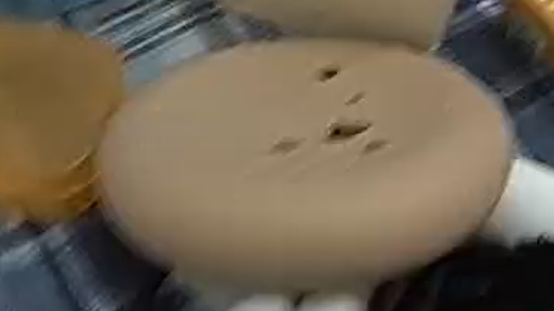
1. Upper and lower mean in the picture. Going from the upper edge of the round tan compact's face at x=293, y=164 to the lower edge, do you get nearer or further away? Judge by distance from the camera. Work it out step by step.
Normal (right, down, forward): x=-0.01, y=-0.84, z=-0.54
Result: Nearer.
